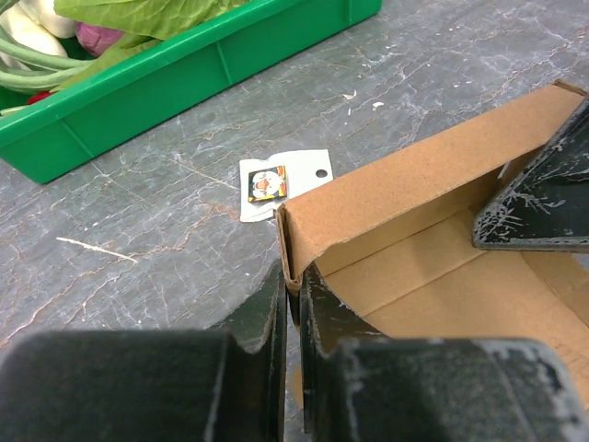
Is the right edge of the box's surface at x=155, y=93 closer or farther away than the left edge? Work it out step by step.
Normal (right, down, forward): (0.56, 0.76, -0.34)
Result: farther away
